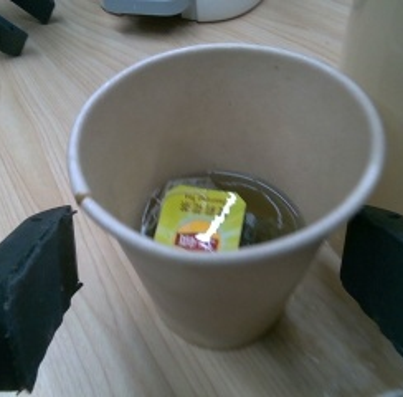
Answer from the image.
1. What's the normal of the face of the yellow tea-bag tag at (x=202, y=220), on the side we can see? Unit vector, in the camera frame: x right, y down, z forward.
[-0.02, -0.59, -0.81]
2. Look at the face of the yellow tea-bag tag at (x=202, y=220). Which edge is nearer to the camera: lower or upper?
The lower edge
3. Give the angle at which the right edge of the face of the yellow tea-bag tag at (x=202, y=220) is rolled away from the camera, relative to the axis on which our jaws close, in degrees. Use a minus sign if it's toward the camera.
-4
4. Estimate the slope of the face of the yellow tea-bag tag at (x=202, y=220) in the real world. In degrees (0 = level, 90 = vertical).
4 degrees
